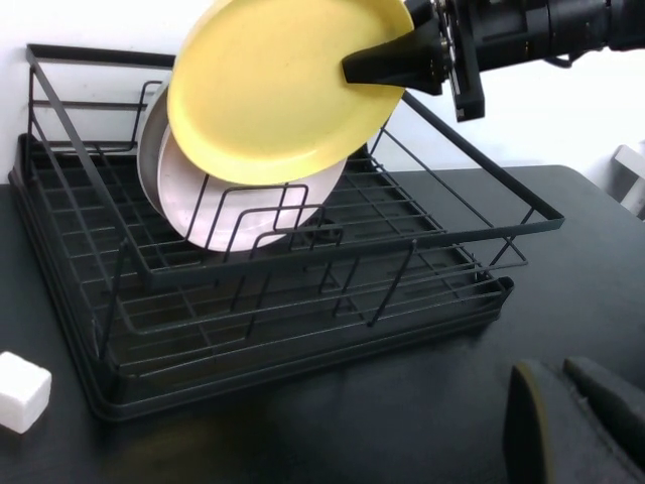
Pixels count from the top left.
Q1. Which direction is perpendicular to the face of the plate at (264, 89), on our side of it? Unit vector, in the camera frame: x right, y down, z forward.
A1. [0.36, 0.76, -0.54]

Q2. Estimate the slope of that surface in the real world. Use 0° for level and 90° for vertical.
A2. 81°.

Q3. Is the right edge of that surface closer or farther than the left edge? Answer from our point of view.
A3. Farther.

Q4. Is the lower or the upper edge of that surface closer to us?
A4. The upper edge.

